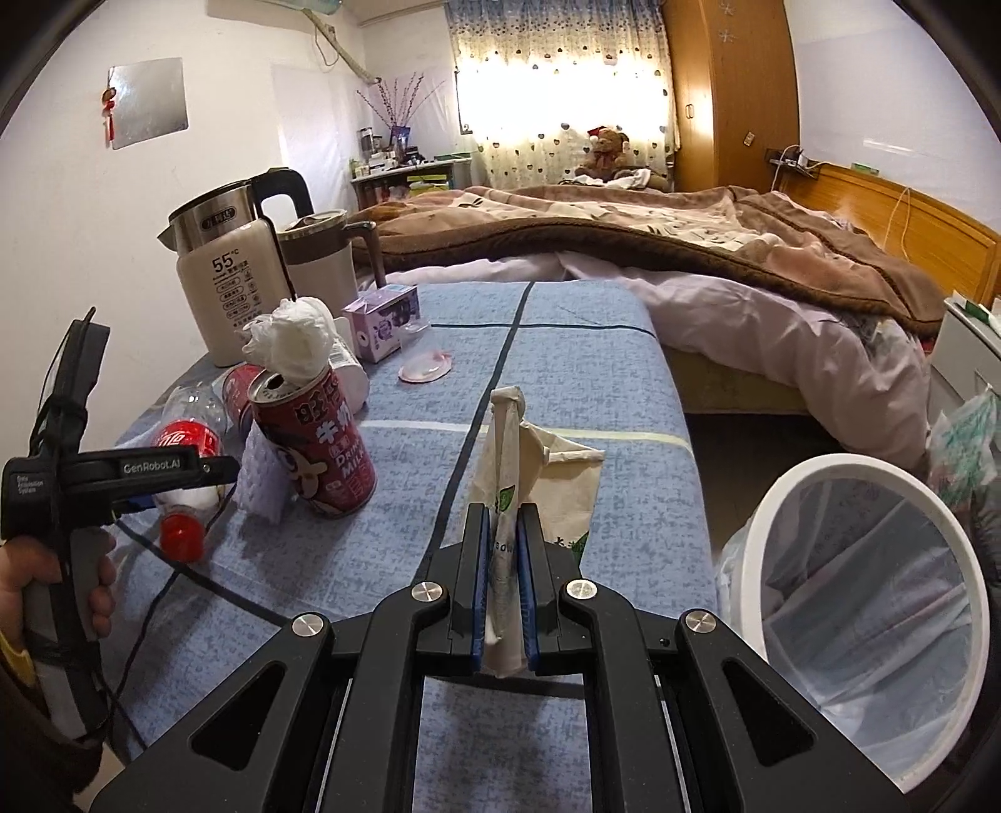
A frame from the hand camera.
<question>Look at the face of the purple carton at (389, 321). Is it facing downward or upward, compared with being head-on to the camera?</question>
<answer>Down</answer>
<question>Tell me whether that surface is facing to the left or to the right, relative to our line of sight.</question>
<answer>Right</answer>
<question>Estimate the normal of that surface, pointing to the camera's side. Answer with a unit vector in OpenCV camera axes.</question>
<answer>x=0.87, y=0.28, z=-0.41</answer>
